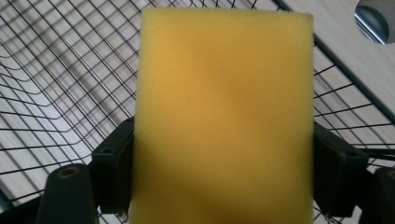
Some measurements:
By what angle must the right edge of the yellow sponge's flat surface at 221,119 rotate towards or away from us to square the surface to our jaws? 0 degrees
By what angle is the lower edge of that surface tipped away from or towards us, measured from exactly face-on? Away from us by 3 degrees
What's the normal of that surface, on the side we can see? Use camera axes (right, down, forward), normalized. (0.00, 0.02, -1.00)
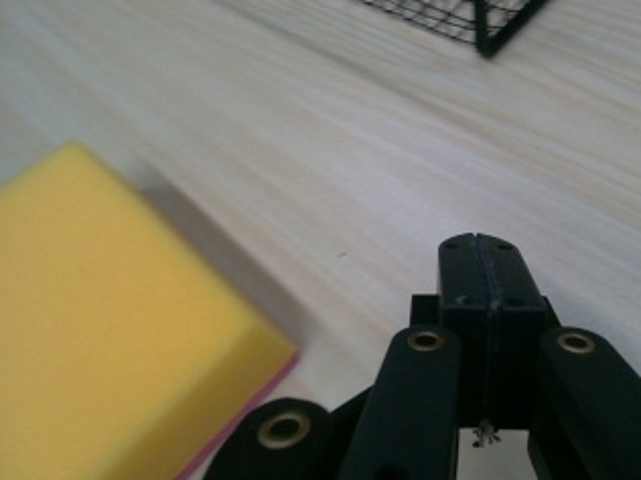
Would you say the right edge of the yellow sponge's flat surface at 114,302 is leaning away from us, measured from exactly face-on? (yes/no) No
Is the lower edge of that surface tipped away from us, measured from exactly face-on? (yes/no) No
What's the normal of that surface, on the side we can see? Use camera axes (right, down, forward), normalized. (-0.31, -0.48, -0.82)
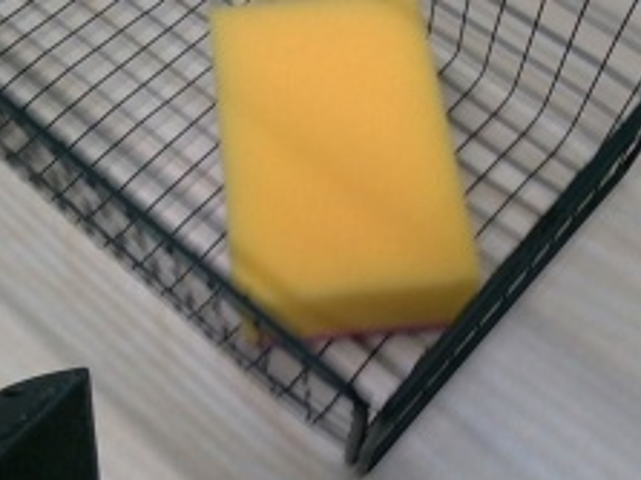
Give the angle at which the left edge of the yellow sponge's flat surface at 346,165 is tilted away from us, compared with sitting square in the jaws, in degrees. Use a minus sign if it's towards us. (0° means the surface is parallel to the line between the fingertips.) 0
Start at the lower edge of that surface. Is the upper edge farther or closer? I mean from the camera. Farther
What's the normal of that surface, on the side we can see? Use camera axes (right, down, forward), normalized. (0.00, -0.49, -0.87)
